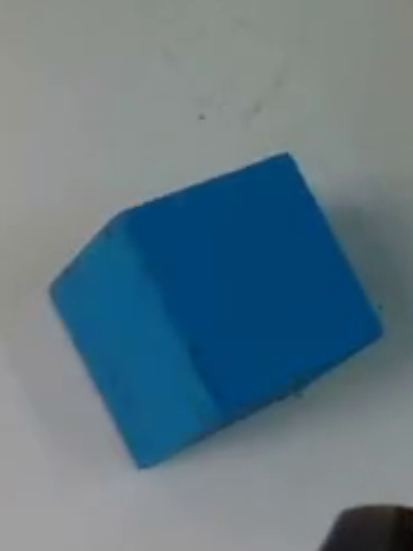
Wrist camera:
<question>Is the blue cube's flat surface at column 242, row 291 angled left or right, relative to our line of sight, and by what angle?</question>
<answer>Right by 20 degrees</answer>
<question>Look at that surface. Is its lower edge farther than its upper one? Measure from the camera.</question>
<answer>No</answer>
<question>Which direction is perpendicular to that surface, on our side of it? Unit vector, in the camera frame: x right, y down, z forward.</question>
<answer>x=0.30, y=-0.34, z=-0.89</answer>
